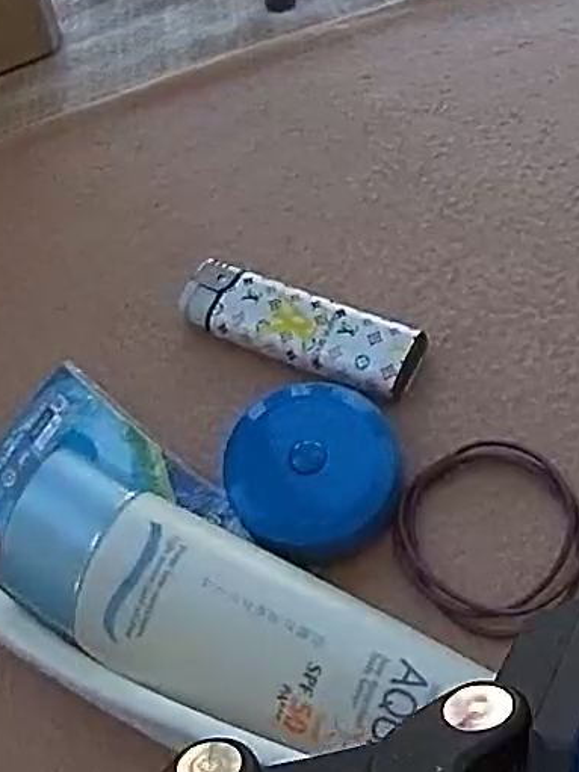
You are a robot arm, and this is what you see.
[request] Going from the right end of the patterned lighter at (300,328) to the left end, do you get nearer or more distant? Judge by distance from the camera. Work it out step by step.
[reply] Ends: left (184,284); right (418,370)
Axis, right to left (right, down, forward): [-0.83, -0.29, 0.48]
Result: More distant.
